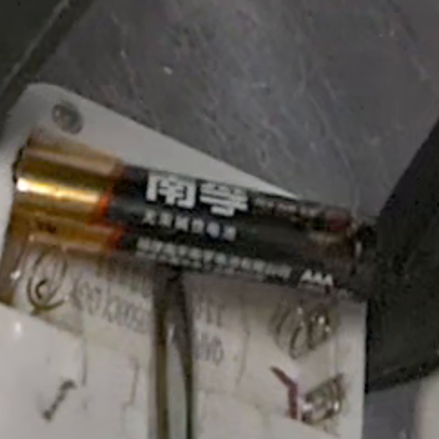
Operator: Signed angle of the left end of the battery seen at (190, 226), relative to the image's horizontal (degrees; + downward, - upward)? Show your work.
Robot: Ends: left (10, 188); right (371, 264)
Result: -12
